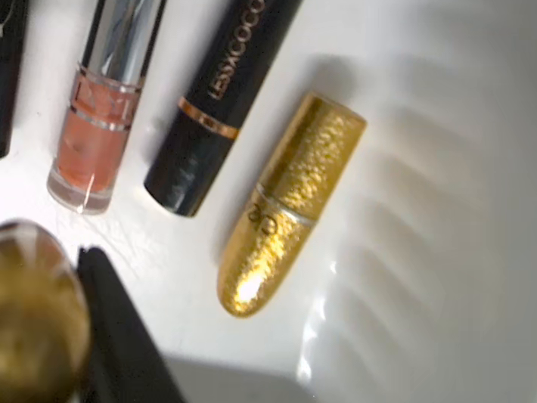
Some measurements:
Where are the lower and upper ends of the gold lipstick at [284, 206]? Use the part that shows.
[229, 312] and [338, 103]

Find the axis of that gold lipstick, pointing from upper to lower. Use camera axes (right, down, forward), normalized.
[-0.49, 0.84, 0.24]

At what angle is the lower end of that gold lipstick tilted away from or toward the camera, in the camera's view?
away by 14 degrees

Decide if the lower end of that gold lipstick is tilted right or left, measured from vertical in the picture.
left

